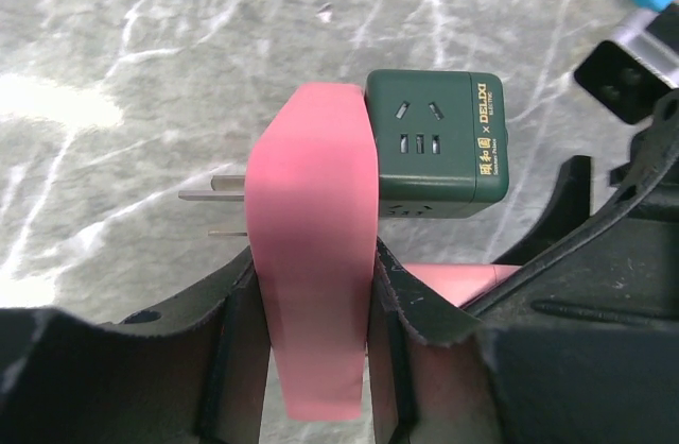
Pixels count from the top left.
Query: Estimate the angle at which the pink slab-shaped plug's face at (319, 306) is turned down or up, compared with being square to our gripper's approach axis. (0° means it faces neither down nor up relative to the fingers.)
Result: 12° up.
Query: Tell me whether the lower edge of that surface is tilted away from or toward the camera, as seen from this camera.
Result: Away.
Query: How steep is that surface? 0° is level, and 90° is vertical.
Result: 41°.
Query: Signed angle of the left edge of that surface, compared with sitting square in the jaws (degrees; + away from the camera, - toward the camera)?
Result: -2
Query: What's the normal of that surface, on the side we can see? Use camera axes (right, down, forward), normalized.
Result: (0.03, 0.68, -0.73)
